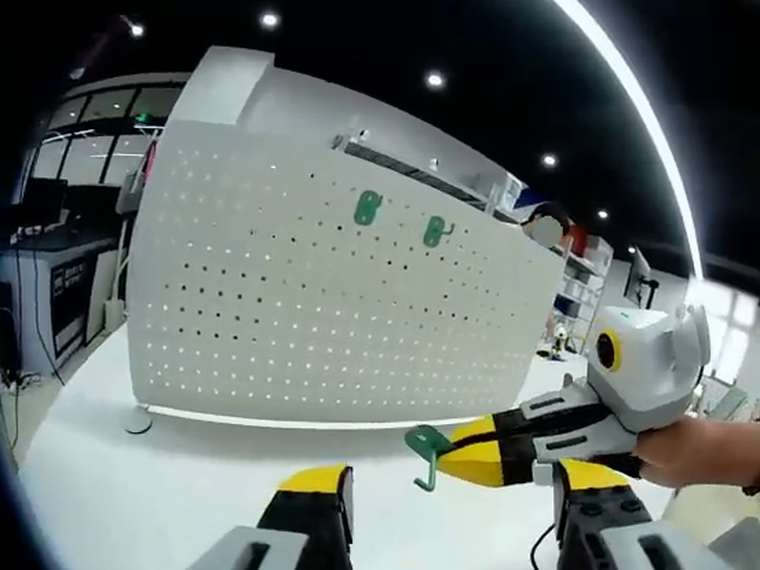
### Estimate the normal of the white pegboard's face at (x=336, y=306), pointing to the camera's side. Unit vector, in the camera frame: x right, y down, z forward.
x=0.34, y=0.20, z=-0.92

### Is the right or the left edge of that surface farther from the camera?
the right edge

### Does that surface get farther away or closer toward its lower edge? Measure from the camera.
farther away

